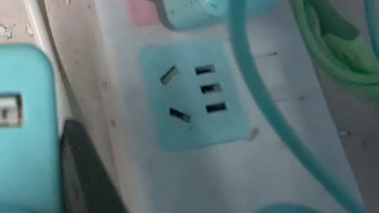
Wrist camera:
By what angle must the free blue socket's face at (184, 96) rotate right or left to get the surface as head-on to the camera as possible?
Turn it 19° left

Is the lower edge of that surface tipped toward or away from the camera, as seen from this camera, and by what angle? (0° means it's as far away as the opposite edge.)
0°

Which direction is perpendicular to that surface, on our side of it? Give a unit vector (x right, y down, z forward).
[0.33, 0.01, -0.94]

